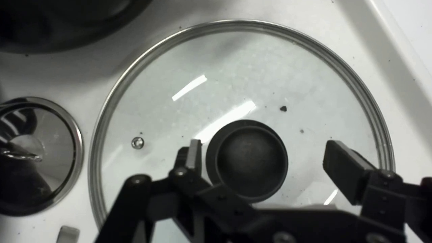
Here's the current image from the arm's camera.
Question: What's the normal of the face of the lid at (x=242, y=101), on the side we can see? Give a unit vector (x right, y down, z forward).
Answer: (-0.01, -0.14, -0.99)

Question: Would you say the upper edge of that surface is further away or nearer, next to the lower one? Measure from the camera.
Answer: Further away

